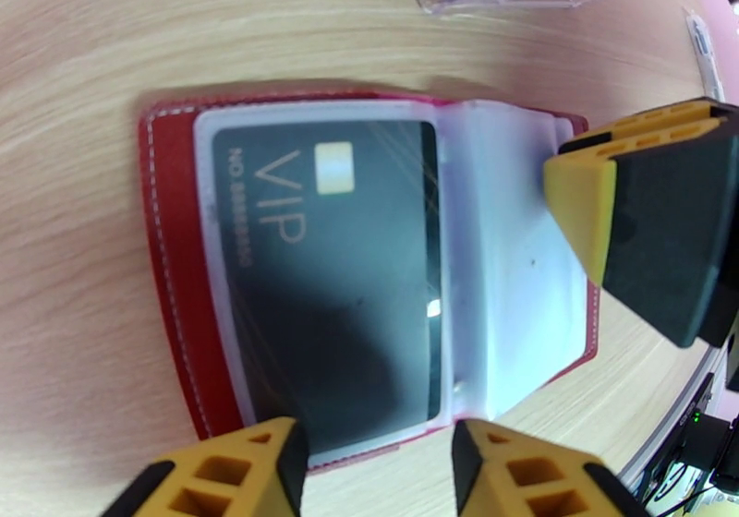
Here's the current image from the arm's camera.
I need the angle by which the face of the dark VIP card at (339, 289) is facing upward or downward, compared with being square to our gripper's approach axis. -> Up by 20 degrees.
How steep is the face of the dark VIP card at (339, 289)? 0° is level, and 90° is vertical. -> 2 degrees.
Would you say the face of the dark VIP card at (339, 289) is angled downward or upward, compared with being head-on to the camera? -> Down.
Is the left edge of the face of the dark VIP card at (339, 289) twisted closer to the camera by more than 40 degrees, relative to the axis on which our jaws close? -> No.
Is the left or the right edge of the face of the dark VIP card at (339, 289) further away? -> Right.
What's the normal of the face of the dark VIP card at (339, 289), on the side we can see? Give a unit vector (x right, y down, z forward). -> (0.39, 0.15, -0.91)
